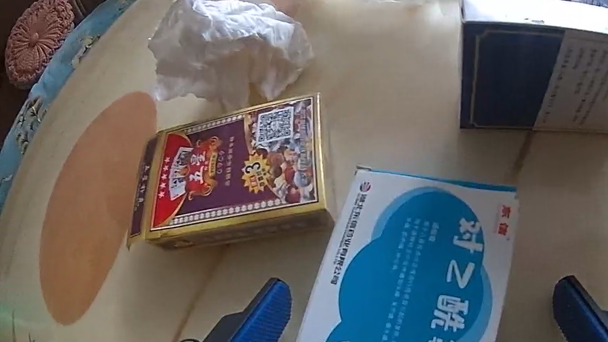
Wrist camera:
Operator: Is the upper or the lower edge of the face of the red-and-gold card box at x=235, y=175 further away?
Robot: the upper edge
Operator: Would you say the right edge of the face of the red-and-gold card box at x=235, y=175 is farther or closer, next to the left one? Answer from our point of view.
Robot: closer
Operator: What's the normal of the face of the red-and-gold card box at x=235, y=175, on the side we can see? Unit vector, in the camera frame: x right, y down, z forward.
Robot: [-0.28, -0.48, -0.83]
